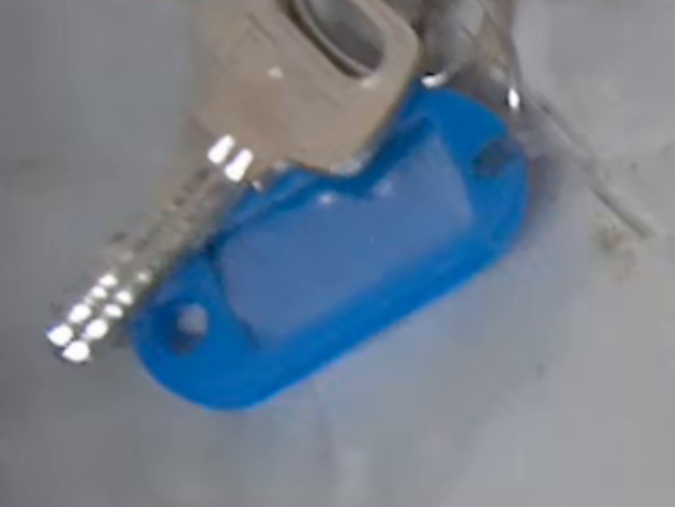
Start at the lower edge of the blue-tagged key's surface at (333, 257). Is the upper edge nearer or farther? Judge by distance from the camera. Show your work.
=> Normal (right, down, forward): (-0.54, -0.34, -0.77)
Result: farther
